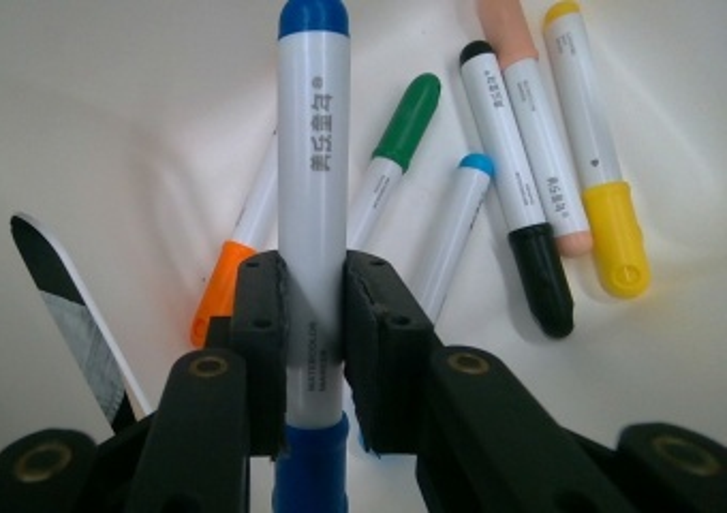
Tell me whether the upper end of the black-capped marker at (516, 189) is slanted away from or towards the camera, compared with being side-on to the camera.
Away.
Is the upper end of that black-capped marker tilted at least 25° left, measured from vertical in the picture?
No.
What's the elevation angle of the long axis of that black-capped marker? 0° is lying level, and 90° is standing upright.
5°.
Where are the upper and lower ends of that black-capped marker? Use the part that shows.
(473, 42) and (559, 337)
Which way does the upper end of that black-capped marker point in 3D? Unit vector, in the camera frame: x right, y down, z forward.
[-0.19, -0.96, 0.20]
